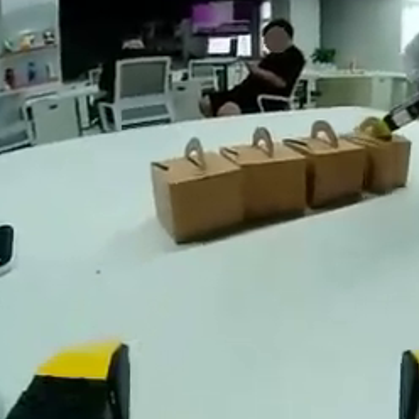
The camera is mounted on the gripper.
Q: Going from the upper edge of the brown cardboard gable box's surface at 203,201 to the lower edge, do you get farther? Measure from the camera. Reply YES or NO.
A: YES
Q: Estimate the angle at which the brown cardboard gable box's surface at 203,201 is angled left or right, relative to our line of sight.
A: 23 deg right
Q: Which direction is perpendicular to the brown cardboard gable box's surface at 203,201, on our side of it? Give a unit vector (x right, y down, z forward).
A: (0.38, 0.35, -0.86)
